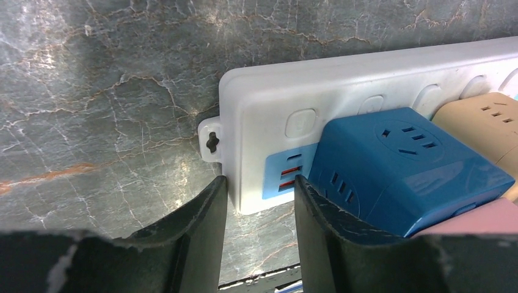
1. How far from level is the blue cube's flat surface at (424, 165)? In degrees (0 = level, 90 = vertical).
89°
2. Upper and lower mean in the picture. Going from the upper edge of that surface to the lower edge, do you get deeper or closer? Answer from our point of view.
closer
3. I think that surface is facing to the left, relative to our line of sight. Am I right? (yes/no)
no
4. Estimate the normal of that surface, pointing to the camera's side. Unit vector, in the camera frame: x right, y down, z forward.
x=0.08, y=-0.75, z=-0.66
